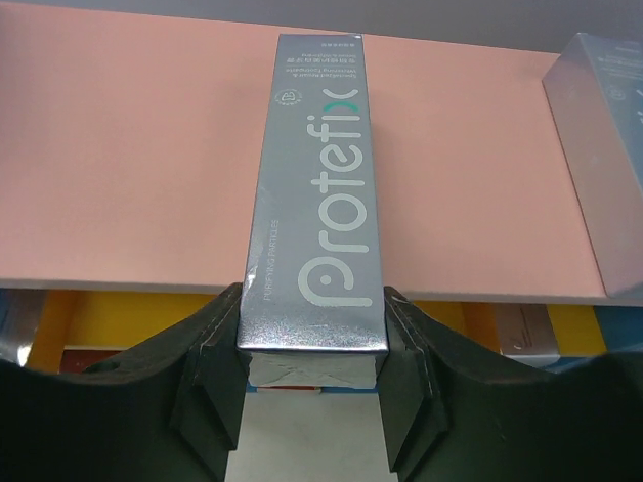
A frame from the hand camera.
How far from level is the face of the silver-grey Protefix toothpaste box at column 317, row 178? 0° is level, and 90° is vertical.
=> 9°
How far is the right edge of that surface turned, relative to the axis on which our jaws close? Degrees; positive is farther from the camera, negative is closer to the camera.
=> -1
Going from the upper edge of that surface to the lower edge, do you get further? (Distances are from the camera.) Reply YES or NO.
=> NO
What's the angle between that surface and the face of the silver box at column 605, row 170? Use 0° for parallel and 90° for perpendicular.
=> 80°
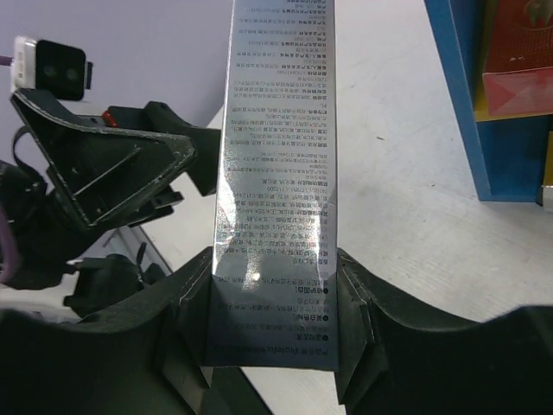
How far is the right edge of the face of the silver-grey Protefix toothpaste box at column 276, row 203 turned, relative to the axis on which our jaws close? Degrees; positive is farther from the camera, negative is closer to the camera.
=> 0
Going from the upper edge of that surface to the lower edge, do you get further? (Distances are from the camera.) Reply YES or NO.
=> NO
